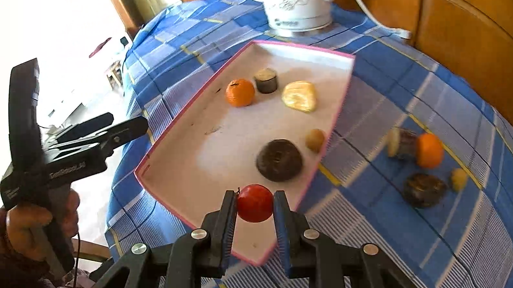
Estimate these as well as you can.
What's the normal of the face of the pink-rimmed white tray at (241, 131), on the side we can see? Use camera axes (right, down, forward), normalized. (-0.20, -0.54, -0.81)
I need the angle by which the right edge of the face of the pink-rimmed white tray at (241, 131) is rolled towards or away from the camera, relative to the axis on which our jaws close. towards by 12 deg
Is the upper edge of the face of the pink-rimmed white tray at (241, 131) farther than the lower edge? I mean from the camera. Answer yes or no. yes
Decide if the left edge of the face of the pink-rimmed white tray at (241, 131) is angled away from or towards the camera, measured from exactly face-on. away
